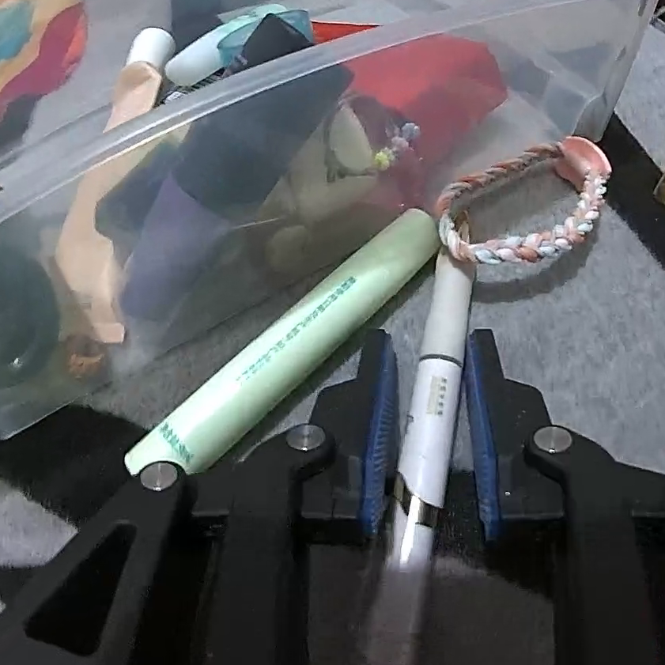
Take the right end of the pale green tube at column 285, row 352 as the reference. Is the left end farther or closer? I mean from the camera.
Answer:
closer
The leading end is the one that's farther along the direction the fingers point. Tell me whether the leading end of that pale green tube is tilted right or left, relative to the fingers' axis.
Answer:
right
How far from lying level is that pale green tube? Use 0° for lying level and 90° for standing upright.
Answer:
0 degrees
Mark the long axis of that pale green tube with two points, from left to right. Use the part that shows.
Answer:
column 142, row 485 and column 430, row 217
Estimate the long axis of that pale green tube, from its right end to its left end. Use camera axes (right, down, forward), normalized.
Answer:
[-0.69, 0.66, -0.29]
